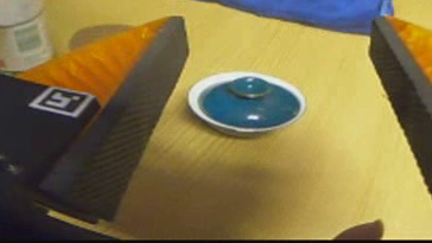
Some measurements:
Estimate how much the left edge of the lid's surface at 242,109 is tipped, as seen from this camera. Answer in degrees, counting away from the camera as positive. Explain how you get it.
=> Normal (right, down, forward): [-0.07, -0.50, -0.87]
Result: 1
